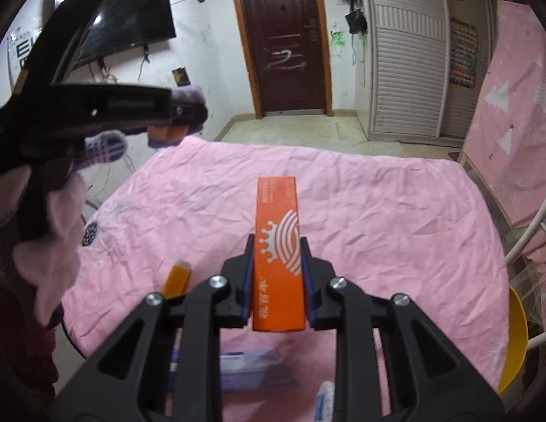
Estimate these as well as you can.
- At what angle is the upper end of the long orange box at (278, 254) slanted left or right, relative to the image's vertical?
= left by 2°
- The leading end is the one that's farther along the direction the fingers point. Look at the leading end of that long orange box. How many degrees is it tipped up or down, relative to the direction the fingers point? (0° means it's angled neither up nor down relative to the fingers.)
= up by 41°
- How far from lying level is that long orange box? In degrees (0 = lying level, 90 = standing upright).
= 14°
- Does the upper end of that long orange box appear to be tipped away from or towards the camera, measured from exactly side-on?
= away
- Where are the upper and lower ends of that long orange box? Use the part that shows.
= (275, 177) and (281, 331)
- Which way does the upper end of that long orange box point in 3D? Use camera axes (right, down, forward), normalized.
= (-0.03, -0.87, 0.49)
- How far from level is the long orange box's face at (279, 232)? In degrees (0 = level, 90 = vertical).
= 14°
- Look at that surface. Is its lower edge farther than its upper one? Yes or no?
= no
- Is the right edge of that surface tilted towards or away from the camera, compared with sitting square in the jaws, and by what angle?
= towards by 2°
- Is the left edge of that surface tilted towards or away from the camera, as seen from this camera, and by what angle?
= away by 1°
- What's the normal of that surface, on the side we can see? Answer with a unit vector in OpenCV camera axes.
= (-0.04, -0.51, -0.86)
